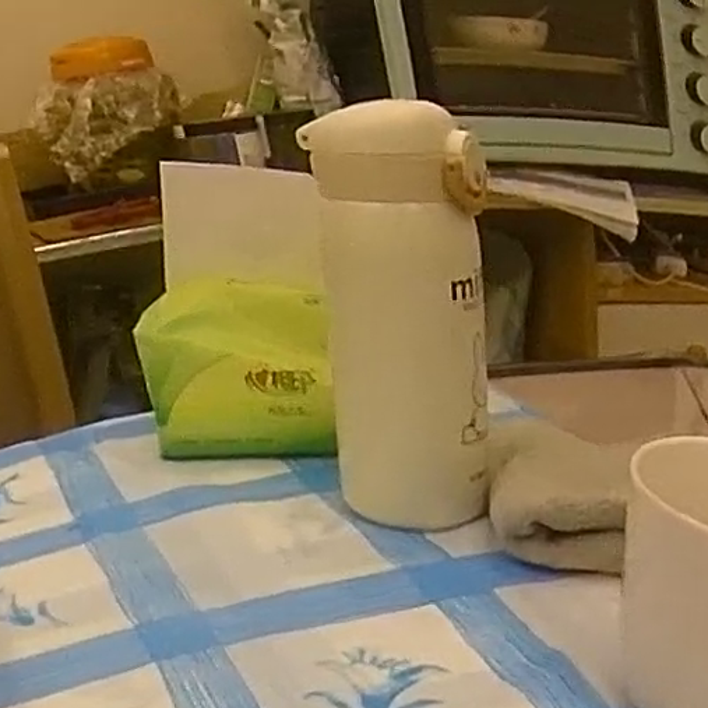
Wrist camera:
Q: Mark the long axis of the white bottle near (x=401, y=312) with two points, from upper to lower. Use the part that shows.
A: (x=380, y=100) and (x=410, y=529)
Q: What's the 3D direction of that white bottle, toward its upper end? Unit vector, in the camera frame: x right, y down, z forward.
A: x=-0.04, y=-0.95, z=-0.31
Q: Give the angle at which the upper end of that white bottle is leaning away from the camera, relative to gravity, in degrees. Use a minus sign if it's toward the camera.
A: -1
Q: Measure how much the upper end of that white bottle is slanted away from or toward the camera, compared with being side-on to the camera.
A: toward the camera by 16 degrees
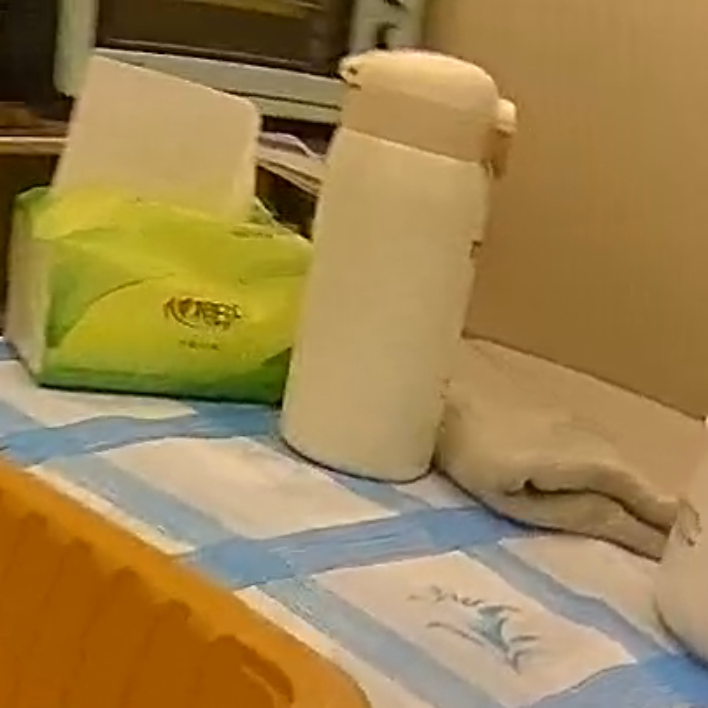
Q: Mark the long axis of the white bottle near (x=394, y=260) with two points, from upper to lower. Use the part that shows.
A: (x=422, y=49) and (x=356, y=474)
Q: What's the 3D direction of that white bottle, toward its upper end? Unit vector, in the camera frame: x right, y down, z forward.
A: x=0.19, y=-0.95, z=-0.25
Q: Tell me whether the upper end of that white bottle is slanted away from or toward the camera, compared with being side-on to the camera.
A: toward the camera
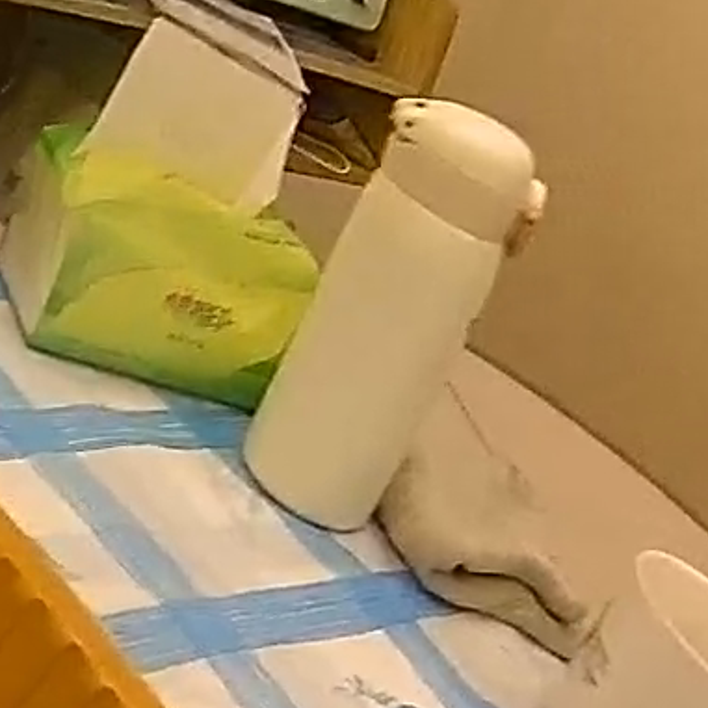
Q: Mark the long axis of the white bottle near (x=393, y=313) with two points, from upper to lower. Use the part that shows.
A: (x=475, y=108) and (x=297, y=514)
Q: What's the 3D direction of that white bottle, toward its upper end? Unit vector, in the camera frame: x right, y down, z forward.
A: x=0.43, y=-0.84, z=-0.32
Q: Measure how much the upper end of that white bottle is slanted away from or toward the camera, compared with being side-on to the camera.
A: toward the camera by 17 degrees
